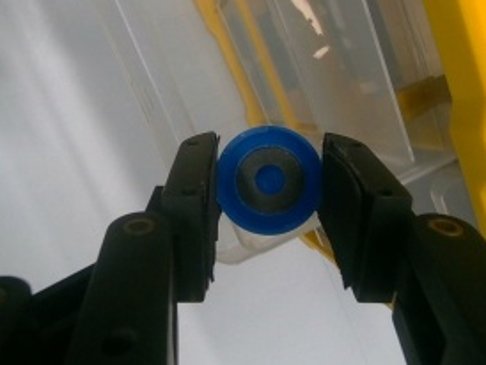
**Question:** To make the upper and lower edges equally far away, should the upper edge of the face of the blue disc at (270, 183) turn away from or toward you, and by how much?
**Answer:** turn it 4° away from me

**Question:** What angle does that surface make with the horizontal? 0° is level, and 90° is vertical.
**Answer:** 15°

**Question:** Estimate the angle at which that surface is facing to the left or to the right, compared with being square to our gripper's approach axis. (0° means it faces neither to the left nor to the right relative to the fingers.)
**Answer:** 1° to the left

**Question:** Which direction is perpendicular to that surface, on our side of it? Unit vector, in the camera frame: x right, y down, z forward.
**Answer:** (-0.01, 0.07, -1.00)

